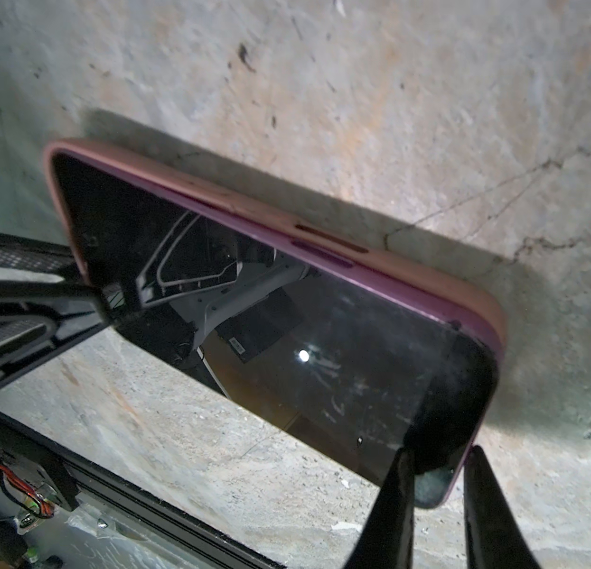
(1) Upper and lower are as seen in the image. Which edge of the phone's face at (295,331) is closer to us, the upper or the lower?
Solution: The upper edge.
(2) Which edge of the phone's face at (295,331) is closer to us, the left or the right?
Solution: The right edge.
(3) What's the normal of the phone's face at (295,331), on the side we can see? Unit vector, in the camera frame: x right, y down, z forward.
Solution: (-0.63, 0.42, -0.65)
